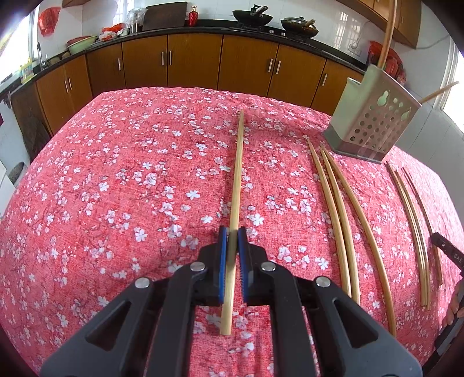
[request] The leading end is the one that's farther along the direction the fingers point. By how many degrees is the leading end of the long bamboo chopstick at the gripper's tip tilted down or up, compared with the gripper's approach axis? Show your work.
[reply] Ends: upper column 242, row 110; lower column 225, row 335
Axis, lower to upper (right, down, forward): x=0.07, y=-0.77, z=0.63
Fingers: x=-0.01, y=-0.26, z=0.97
Result: 35° up
